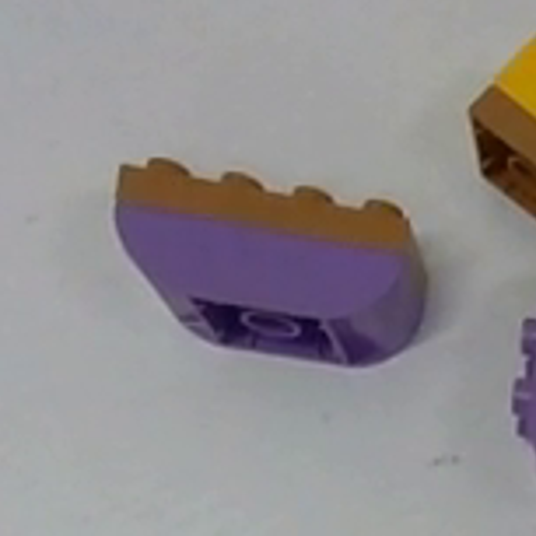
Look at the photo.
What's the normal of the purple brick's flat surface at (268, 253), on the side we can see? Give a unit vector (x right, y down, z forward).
[-0.19, -0.39, -0.90]
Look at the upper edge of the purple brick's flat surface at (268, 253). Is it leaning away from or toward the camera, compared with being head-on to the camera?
away
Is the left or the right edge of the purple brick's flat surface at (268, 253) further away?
left
